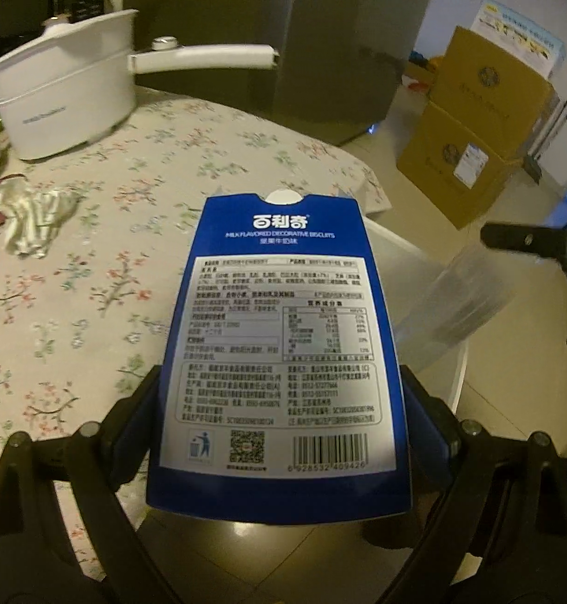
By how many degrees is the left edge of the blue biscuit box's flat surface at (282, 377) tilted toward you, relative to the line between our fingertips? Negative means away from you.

-1

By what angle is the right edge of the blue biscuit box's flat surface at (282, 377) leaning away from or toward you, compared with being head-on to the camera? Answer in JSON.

{"direction": "none", "degrees": 0}

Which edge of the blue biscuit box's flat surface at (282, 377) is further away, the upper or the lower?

the upper edge

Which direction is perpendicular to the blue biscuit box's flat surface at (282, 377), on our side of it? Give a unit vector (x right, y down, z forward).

[0.01, -0.55, -0.83]

